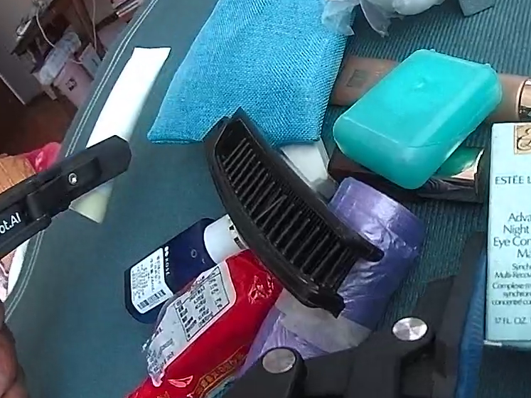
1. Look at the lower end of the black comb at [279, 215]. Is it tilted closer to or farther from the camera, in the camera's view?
closer
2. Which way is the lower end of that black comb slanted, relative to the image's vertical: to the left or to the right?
right
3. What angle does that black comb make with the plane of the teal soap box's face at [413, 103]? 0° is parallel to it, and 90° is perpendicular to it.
0 degrees
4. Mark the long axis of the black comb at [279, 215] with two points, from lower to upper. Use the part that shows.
[352, 300] and [215, 124]
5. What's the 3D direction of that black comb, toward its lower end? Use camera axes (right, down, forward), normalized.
x=0.40, y=0.50, z=-0.77
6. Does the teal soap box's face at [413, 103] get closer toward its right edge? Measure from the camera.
yes
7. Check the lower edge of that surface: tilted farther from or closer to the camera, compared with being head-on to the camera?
closer
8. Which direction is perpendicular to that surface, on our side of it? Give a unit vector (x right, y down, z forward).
x=-0.53, y=-0.55, z=-0.64
